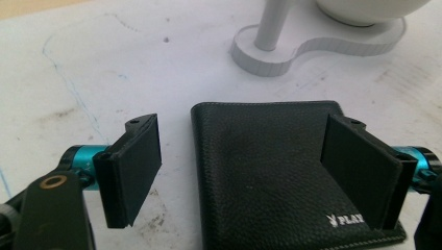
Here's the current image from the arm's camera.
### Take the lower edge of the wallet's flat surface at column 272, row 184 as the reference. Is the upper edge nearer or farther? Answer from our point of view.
farther

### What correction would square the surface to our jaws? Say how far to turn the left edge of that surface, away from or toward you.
turn it 7° away from me

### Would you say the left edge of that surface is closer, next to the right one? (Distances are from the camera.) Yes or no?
yes

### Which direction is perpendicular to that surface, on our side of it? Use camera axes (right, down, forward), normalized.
(0.13, -0.54, -0.83)

